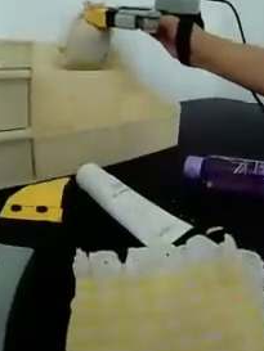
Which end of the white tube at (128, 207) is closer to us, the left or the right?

right

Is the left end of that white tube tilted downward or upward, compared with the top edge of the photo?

up

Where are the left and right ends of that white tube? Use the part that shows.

(79, 168) and (180, 242)

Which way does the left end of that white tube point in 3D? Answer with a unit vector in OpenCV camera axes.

[-0.73, -0.51, 0.45]

